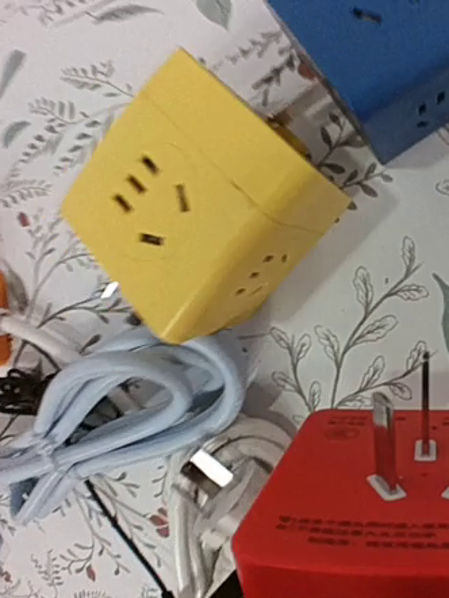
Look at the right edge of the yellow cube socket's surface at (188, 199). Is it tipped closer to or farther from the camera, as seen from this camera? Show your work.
Normal (right, down, forward): [-0.42, 0.07, -0.90]
Result: closer
